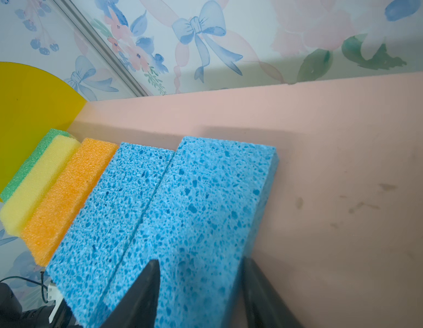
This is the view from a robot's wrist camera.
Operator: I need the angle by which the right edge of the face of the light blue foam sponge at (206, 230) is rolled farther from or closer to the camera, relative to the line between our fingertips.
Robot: 25° closer.
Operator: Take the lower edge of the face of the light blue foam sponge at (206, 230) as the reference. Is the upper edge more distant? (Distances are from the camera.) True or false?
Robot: True.
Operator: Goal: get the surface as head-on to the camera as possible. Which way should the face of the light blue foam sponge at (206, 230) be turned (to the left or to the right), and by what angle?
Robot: Turn it 24° right.
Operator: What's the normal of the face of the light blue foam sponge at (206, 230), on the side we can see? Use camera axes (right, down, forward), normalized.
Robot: (-0.37, -0.49, -0.79)
